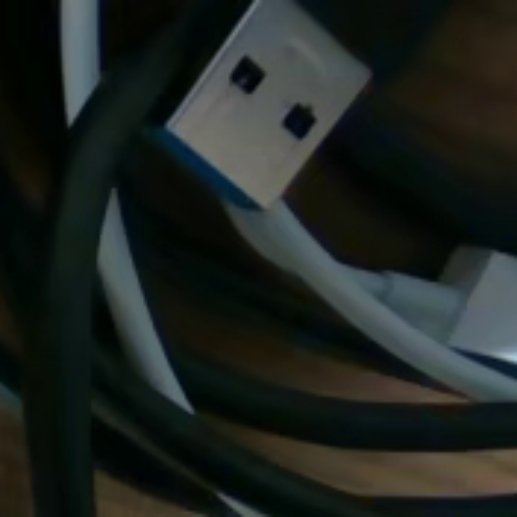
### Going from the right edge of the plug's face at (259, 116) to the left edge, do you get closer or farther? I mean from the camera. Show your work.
Normal (right, down, forward): [0.48, 0.18, -0.86]
Result: Closer

